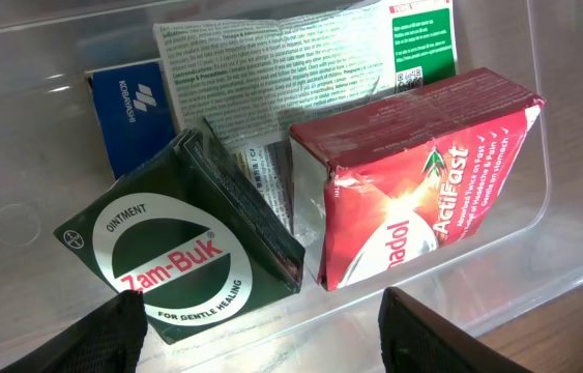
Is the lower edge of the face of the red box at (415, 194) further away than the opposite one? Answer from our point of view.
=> Yes.
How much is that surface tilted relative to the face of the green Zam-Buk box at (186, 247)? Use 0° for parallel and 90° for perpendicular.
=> 21 deg.
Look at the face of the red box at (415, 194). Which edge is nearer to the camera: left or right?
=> Left.
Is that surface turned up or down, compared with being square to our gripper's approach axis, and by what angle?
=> 4 deg down.
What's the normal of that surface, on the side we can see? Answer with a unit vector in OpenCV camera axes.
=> [0.41, 0.48, -0.78]
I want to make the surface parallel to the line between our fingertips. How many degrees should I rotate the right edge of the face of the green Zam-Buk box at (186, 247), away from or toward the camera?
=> Turn it 2 deg away from the camera.
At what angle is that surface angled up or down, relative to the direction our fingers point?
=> 0 deg.
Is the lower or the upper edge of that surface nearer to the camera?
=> Upper.
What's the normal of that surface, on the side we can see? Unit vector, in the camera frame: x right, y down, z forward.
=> [0.06, 0.43, -0.90]
